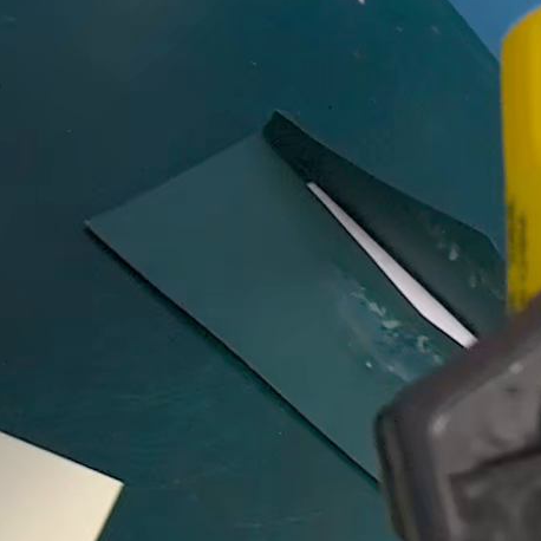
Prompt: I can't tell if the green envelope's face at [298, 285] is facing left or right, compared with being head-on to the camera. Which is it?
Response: right

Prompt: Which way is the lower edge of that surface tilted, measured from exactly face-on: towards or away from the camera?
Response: towards the camera

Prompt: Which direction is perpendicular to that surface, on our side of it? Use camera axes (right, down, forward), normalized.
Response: (0.42, -0.57, -0.71)

